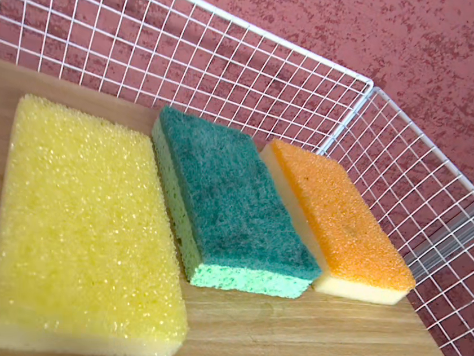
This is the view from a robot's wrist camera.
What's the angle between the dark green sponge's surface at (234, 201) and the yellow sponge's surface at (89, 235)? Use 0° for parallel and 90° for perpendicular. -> 2 degrees.
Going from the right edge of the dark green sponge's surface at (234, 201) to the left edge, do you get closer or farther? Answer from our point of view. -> Closer.
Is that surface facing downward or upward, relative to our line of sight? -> Up.
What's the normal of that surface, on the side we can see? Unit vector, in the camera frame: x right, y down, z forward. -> (0.50, -0.74, -0.45)
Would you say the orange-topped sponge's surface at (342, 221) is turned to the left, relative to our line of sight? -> No.
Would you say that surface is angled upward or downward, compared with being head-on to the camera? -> Up.
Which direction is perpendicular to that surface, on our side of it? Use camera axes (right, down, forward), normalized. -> (0.52, -0.72, -0.45)
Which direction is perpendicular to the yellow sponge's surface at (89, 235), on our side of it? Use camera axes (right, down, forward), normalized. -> (0.52, -0.71, -0.46)
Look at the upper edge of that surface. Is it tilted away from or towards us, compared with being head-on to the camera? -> Away.
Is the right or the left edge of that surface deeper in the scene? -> Right.
